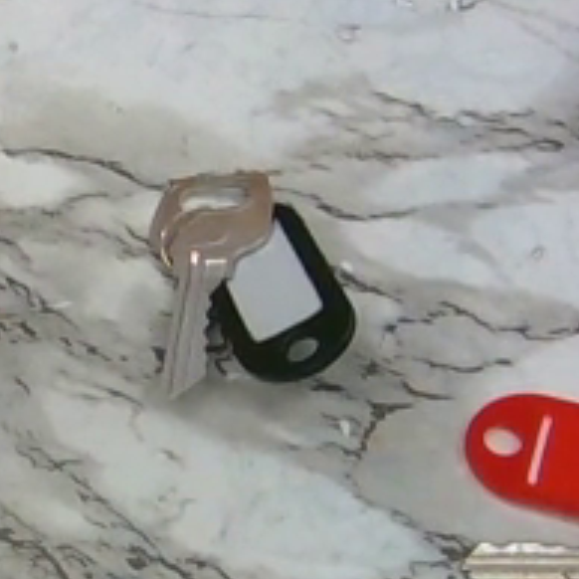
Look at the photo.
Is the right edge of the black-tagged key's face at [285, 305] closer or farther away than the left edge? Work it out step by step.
Normal (right, down, forward): x=-0.38, y=-0.61, z=-0.70
Result: closer
